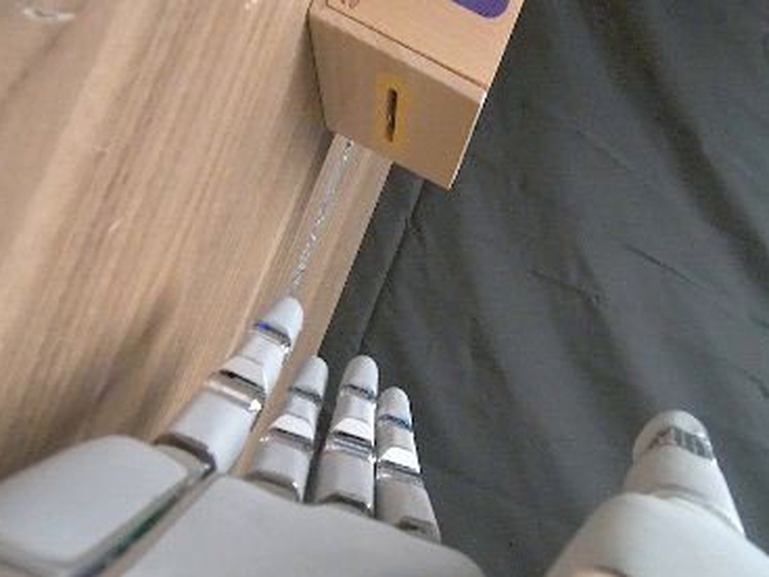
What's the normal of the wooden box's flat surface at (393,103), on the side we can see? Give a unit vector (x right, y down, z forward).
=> [-0.39, 0.89, -0.25]
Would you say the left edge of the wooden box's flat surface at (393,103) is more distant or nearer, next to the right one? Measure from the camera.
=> More distant.
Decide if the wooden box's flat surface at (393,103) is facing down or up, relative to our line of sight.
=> Down.
